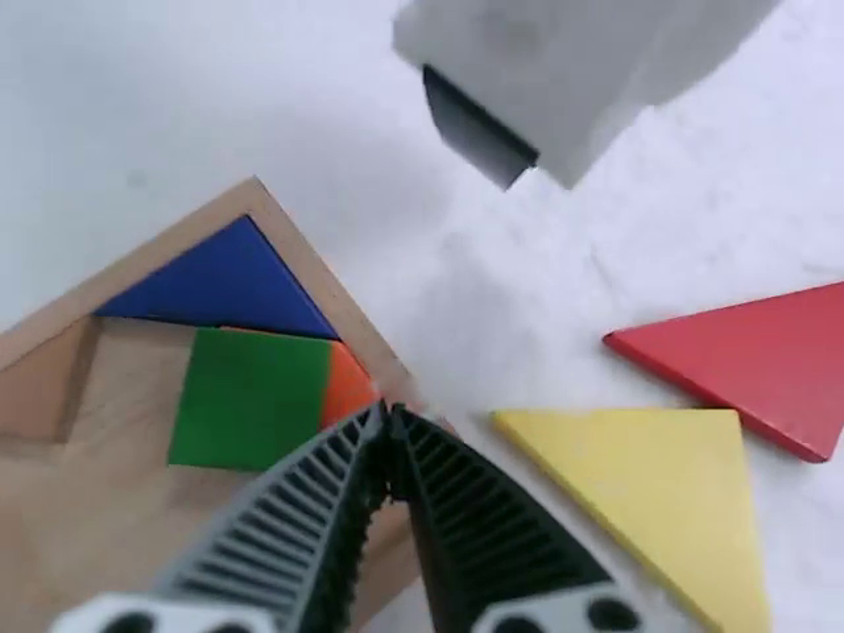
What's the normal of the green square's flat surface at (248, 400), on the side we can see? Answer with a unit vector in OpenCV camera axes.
x=0.06, y=-0.33, z=-0.94
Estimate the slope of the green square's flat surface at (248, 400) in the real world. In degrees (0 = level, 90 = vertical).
1 degree
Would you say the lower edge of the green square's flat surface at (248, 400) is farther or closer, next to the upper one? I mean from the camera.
closer
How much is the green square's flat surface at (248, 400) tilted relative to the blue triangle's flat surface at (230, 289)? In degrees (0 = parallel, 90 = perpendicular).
2 degrees
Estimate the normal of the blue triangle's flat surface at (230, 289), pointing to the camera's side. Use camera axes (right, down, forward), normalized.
x=0.03, y=-0.31, z=-0.95
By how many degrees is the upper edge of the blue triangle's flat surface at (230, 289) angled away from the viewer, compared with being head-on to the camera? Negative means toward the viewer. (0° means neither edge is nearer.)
22
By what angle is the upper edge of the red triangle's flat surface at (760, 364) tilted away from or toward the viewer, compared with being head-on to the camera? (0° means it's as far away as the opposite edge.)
away from the viewer by 17 degrees
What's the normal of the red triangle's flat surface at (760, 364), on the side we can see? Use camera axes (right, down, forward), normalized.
x=0.02, y=-0.31, z=-0.95
